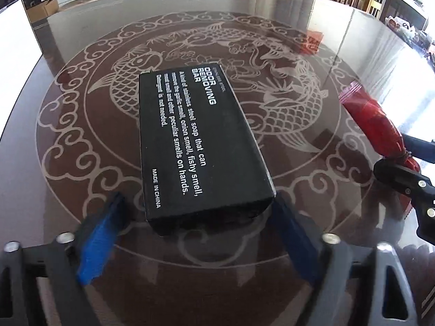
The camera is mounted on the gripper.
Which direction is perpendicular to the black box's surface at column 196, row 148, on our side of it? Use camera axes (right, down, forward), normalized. x=0.05, y=-0.48, z=-0.88
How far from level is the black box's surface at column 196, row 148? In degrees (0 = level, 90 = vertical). 2°
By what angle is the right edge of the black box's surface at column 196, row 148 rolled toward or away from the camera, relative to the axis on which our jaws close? 3° toward
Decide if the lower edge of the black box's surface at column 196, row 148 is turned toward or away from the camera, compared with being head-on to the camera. Toward
